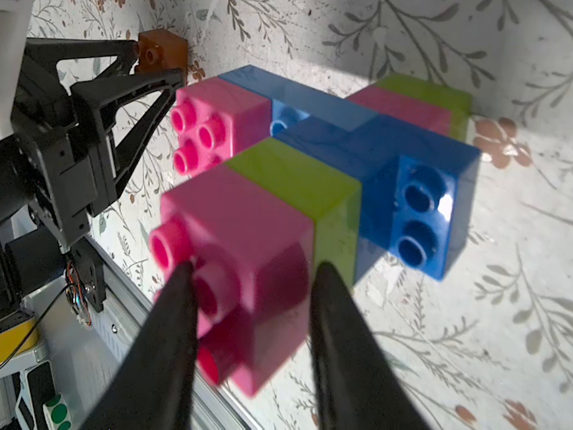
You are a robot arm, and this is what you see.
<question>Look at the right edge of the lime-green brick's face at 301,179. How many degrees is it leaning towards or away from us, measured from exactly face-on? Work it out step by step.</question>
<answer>Normal (right, down, forward): [0.05, -0.79, -0.61]
Result: 6° away</answer>
